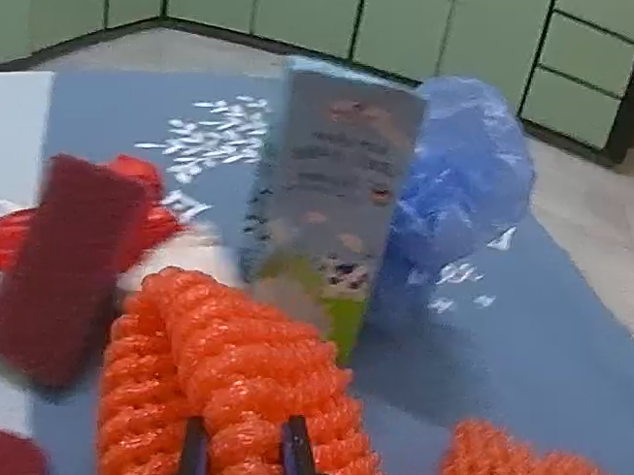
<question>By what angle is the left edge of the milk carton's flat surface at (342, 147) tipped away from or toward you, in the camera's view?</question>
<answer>toward me by 5 degrees</answer>
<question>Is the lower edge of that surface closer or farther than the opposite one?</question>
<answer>farther</answer>
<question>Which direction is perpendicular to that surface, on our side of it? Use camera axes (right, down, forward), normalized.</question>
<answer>x=0.03, y=0.47, z=-0.88</answer>
